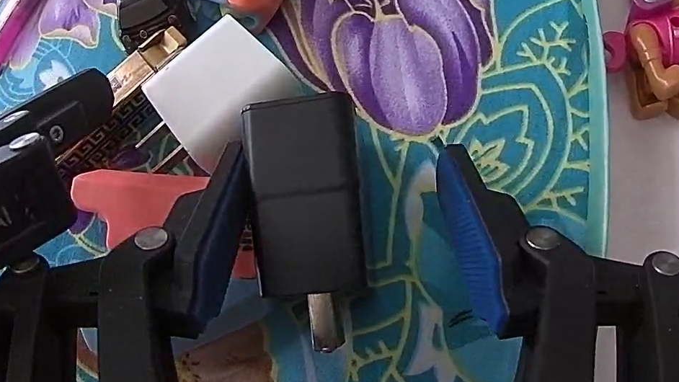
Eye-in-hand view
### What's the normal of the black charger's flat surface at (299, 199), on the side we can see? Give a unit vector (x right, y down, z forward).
(-0.14, -0.16, -0.98)

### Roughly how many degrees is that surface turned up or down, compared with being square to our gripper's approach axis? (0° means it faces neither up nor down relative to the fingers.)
44° up

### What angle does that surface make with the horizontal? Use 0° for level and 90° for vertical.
3°

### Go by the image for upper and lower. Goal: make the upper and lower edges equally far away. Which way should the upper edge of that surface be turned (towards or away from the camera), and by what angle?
turn it 9° towards the camera

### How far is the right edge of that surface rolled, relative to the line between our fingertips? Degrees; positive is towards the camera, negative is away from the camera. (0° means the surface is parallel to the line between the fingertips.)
8

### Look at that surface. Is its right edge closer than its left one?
yes

